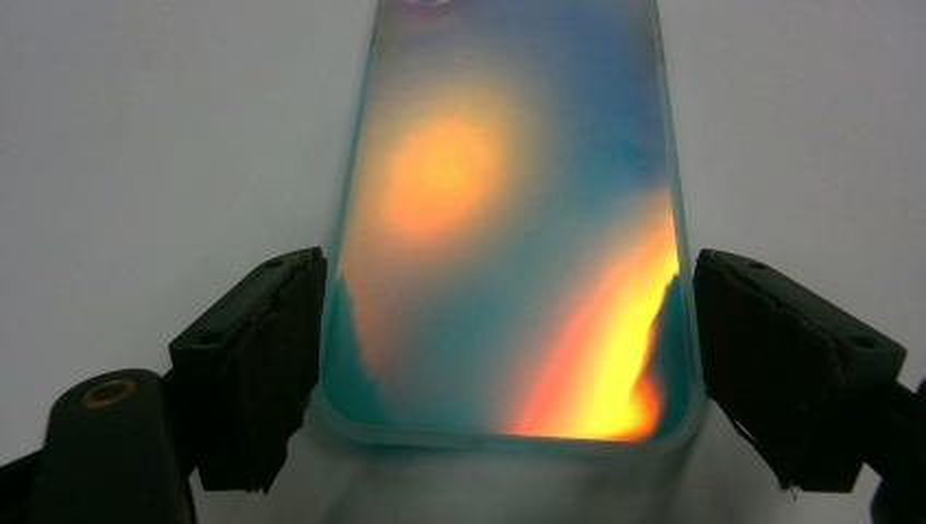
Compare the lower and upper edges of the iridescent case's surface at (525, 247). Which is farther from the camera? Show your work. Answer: Normal (right, down, forward): [-0.04, -0.36, -0.93]
Result: upper
